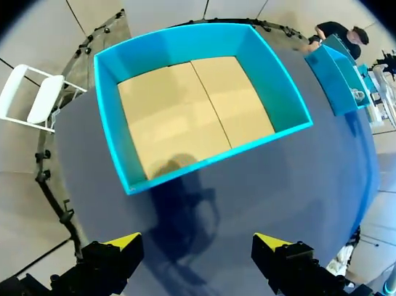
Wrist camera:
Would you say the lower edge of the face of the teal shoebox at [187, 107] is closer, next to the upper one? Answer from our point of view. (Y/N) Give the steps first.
Normal (right, down, forward): [0.13, -0.16, -0.98]
Result: Y
